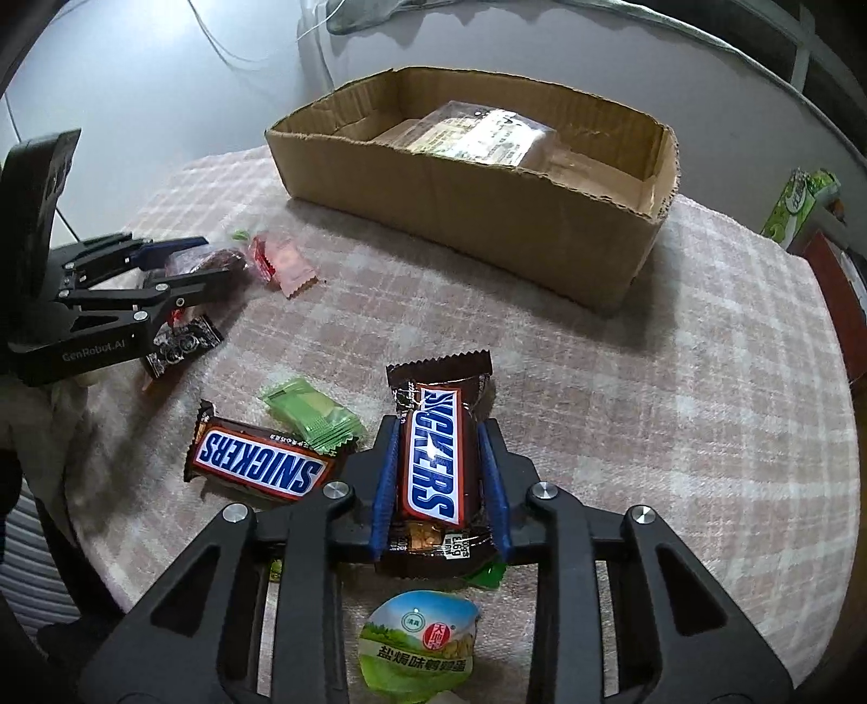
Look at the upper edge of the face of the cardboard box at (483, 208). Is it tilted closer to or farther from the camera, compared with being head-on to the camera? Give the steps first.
Normal (right, down, forward): (-0.52, 0.79, -0.31)
Result: closer to the camera
